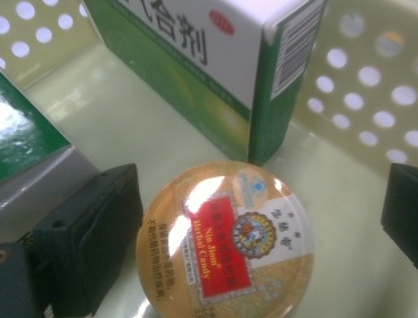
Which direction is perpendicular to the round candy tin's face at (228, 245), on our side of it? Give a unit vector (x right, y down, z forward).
(-0.06, -0.42, -0.91)
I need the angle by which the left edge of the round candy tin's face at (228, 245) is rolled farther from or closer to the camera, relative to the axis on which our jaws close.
1 deg closer to the camera.
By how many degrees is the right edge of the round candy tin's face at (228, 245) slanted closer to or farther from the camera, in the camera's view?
0 deg.
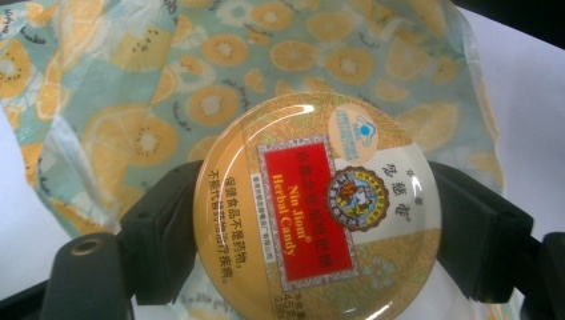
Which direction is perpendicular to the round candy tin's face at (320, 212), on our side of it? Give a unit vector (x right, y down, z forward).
(0.04, -0.19, -0.98)
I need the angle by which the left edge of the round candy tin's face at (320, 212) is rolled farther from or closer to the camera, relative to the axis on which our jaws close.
2 deg closer to the camera.
